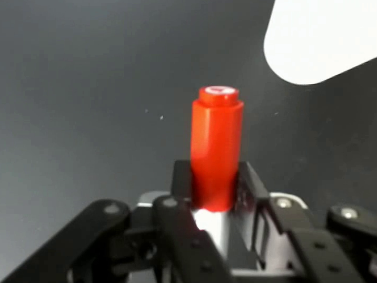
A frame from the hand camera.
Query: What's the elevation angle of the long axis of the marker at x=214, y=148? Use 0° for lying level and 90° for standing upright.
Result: 23 degrees
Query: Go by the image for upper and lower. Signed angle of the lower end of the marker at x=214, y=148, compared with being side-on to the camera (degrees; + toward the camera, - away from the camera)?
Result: -17
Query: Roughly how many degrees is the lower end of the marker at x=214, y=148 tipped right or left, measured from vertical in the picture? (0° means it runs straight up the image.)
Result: Left by 1 degree
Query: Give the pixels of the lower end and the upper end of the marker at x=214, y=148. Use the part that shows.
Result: x=213, y=211 and x=216, y=86
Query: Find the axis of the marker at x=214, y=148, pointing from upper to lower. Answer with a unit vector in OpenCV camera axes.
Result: x=0.00, y=0.97, z=0.26
